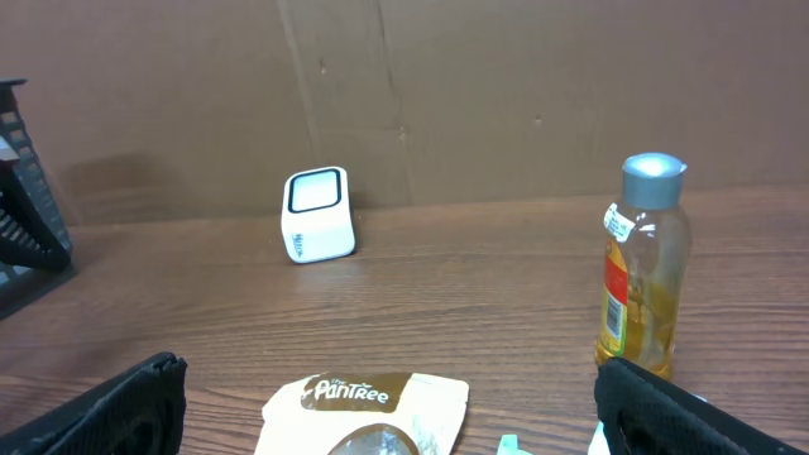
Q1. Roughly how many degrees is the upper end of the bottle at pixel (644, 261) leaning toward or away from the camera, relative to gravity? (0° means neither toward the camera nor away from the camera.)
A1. 6° away from the camera

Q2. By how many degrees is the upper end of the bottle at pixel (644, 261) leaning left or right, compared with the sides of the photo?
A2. 6° right

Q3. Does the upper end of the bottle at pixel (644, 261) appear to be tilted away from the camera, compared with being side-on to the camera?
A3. Nope

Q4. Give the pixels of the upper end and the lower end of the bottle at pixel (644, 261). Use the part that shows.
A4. (655, 153) and (632, 371)

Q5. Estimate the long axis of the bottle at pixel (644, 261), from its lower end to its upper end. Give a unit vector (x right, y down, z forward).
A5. [-0.11, -0.93, -0.35]

